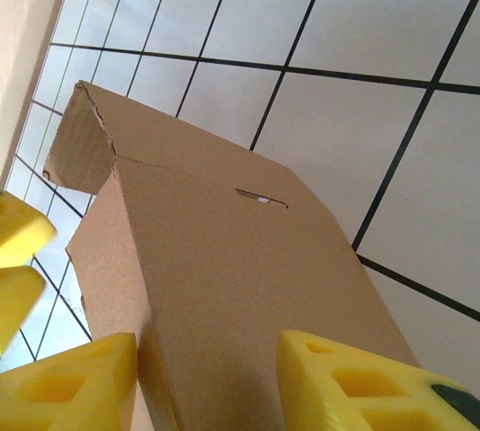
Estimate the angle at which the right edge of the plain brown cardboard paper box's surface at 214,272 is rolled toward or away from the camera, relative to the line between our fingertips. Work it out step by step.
Normal (right, down, forward): [0.66, -0.58, -0.48]
Line between the fingertips: [0.99, -0.02, 0.10]
Result: 38° away from the camera.
